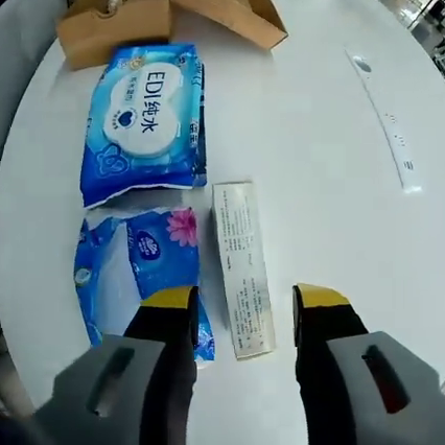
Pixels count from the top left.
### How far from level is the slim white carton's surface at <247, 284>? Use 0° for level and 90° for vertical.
4 degrees

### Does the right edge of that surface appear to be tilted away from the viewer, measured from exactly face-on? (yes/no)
yes

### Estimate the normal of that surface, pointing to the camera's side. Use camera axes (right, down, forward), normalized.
(0.16, -0.13, -0.98)

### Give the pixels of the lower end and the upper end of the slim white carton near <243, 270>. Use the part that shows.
<257, 358> and <231, 181>

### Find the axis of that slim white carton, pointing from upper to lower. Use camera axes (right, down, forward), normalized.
(0.12, 0.99, -0.12)

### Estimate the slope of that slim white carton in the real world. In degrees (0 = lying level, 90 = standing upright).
1 degree

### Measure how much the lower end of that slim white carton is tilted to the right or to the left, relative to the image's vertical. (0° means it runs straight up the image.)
to the right by 9 degrees

